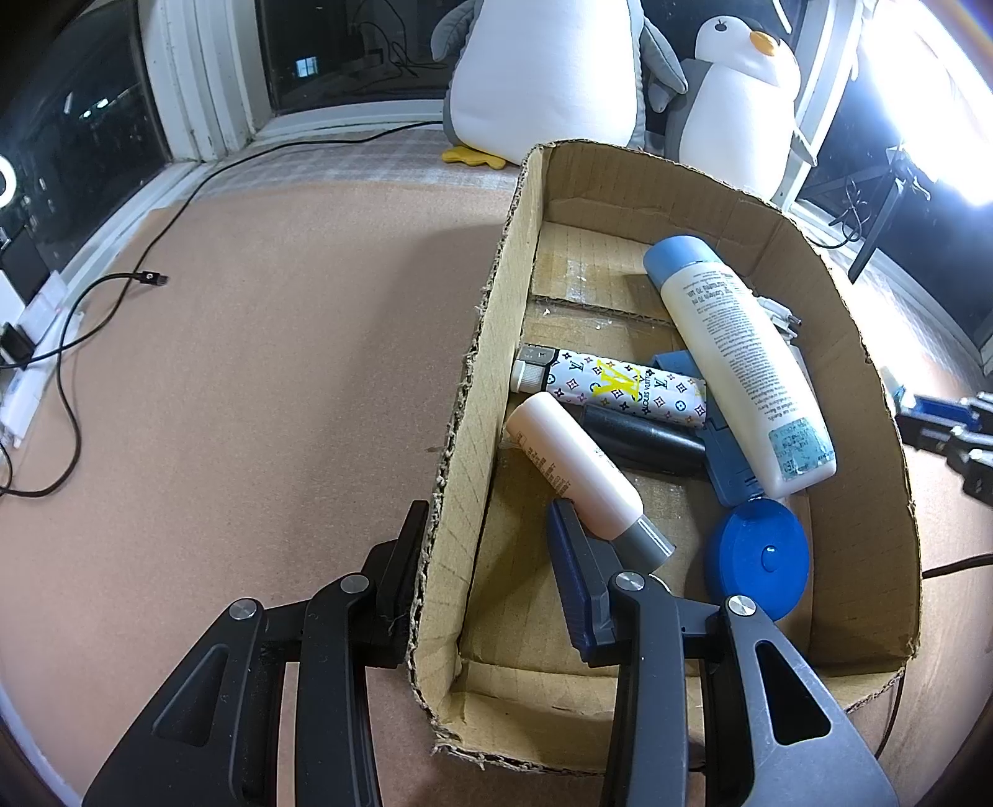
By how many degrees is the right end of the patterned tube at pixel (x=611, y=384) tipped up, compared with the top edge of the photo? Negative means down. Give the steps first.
Ends: right (x=708, y=406); left (x=514, y=365)
Result: -12
